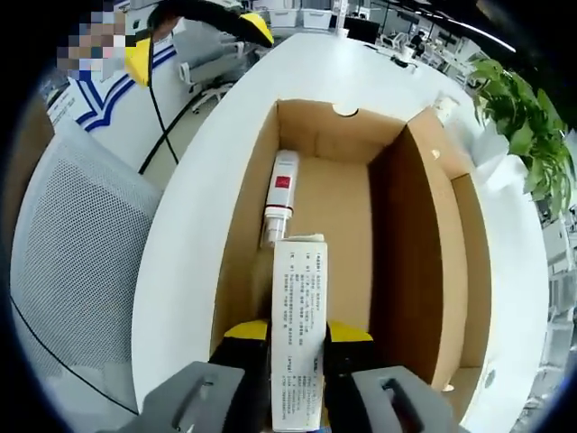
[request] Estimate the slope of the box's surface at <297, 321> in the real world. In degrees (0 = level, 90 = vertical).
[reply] 3°.
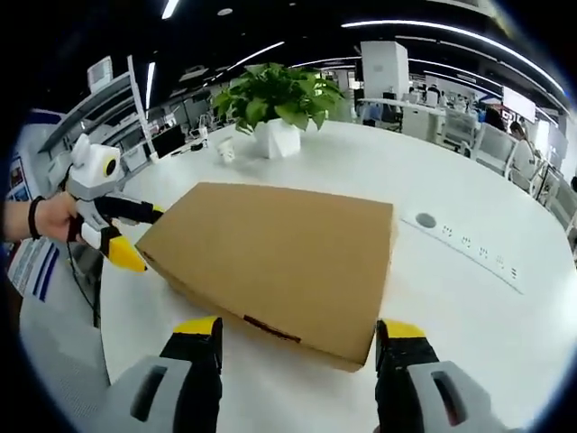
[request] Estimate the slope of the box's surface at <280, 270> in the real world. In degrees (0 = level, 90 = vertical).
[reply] 1°.
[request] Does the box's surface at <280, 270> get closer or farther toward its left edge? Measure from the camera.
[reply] Farther.
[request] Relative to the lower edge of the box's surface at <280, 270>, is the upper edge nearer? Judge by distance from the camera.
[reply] Nope.
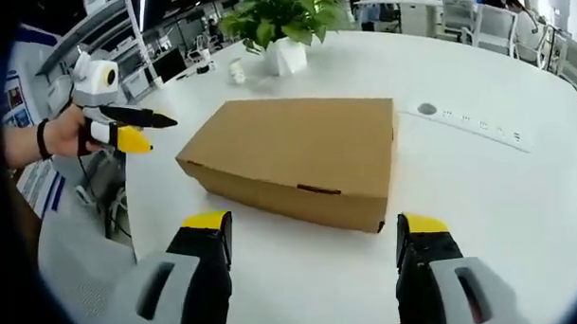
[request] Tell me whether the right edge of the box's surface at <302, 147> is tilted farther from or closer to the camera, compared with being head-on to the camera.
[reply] Closer.
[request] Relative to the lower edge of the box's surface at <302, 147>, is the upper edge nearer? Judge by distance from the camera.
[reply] Nope.
